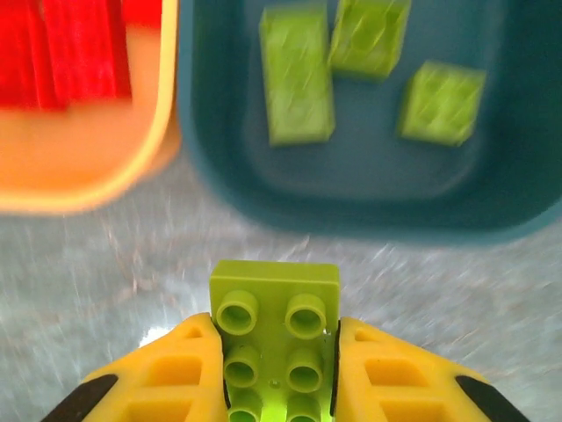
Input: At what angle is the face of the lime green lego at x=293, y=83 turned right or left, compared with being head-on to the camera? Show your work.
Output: Normal (right, down, forward): (-0.03, 0.12, -0.99)
Result: 0°
